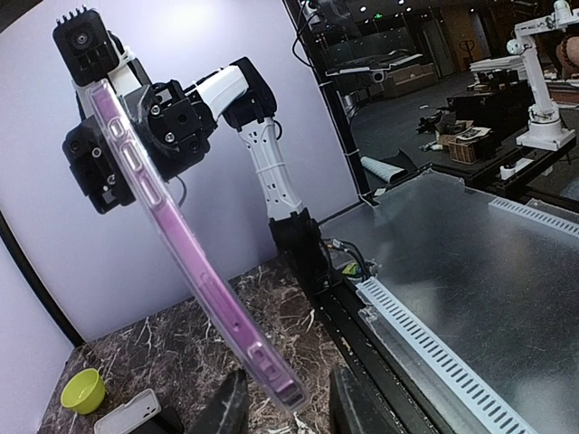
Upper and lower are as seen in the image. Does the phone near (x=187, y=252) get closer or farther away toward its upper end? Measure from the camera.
Farther away

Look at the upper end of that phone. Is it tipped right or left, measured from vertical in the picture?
Left

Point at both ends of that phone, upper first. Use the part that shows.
(x=95, y=83) and (x=300, y=408)

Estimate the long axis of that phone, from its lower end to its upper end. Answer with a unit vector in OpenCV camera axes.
[-0.58, -0.81, 0.12]

